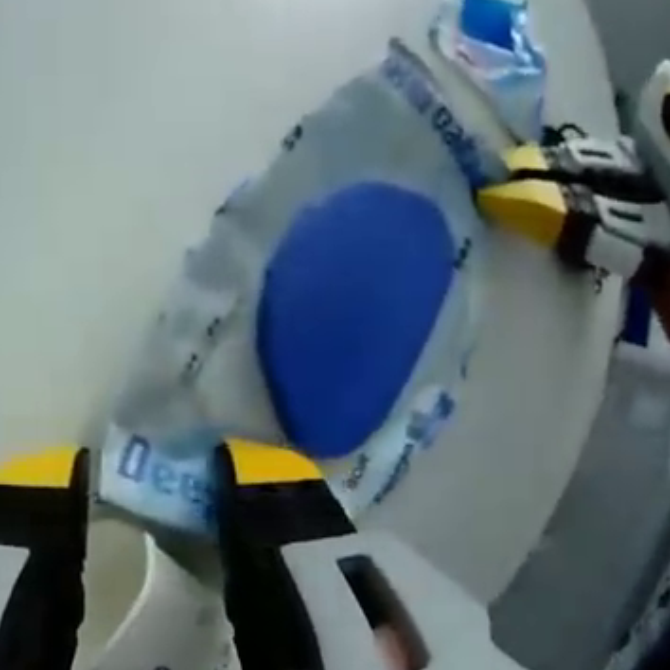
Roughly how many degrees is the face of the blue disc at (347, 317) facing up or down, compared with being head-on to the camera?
2° down
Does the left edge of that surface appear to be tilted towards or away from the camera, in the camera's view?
towards
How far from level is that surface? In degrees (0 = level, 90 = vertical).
2°
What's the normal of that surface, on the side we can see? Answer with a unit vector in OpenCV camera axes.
x=0.56, y=0.07, z=-0.82
